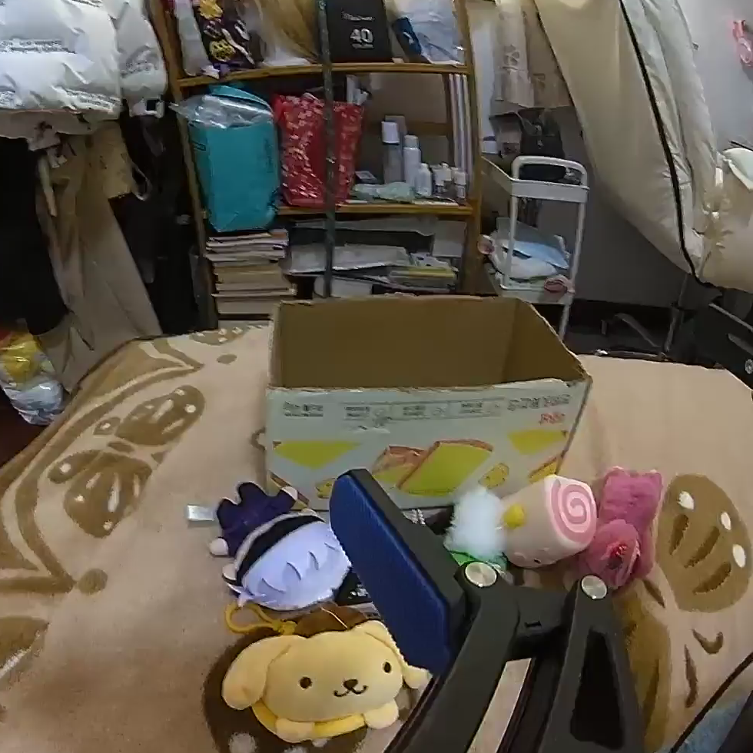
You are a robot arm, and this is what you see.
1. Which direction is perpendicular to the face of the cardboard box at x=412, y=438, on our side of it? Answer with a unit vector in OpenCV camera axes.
[0.14, 0.55, -0.82]
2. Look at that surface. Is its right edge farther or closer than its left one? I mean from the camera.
farther
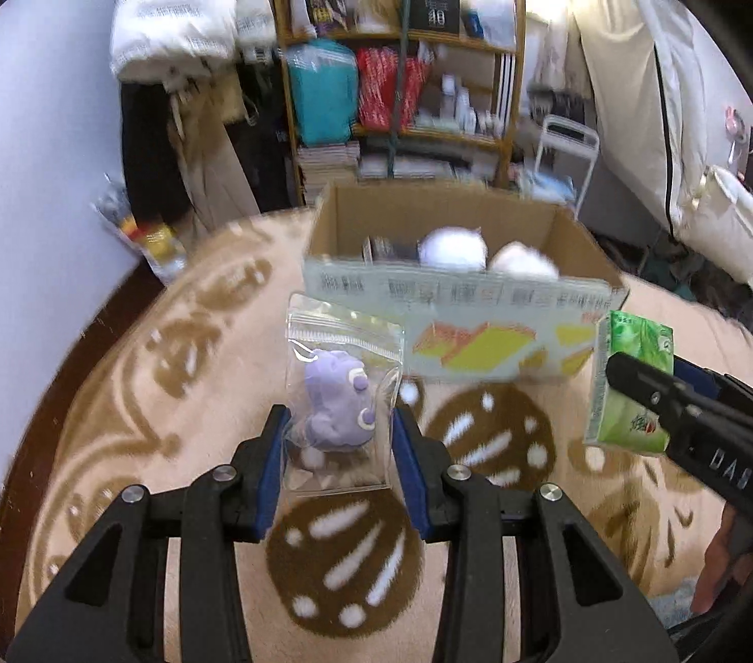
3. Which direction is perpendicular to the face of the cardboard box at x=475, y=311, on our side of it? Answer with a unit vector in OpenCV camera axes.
[0.00, 0.74, -0.67]
